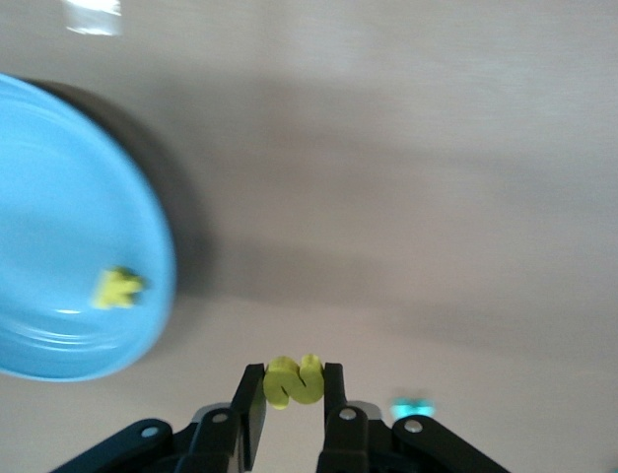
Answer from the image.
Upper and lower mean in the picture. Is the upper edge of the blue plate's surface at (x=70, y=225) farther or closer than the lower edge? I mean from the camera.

closer

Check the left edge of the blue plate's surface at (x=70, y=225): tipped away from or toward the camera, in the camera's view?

away from the camera

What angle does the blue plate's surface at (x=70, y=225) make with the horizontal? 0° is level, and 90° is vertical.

1°

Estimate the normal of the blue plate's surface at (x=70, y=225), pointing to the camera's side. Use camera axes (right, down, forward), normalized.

(-0.13, 0.37, -0.92)

